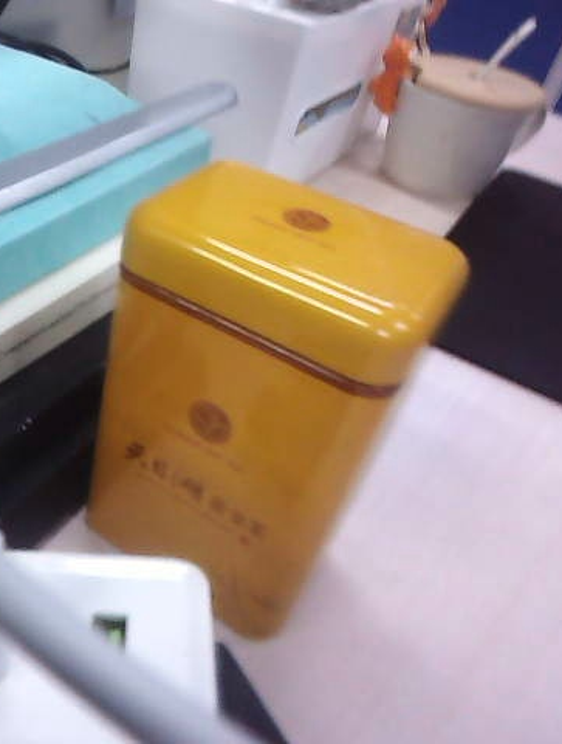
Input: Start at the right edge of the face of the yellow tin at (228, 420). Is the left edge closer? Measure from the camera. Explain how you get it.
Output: Normal (right, down, forward): (-0.42, 0.48, -0.77)
Result: no
